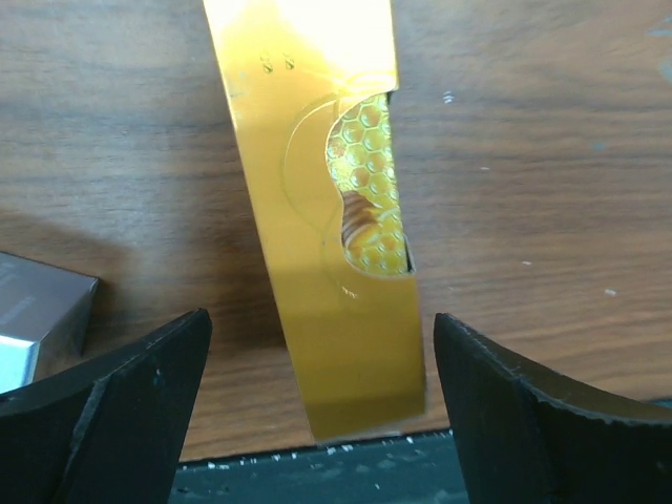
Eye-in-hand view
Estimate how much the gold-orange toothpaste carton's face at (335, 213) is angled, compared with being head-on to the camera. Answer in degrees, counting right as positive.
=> 7
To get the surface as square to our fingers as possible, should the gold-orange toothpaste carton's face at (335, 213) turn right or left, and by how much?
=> turn it left by 8°
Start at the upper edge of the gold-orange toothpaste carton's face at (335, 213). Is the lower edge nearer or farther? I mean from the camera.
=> farther
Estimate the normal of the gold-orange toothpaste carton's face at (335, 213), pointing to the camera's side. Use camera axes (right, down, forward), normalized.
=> x=0.12, y=0.33, z=-0.94
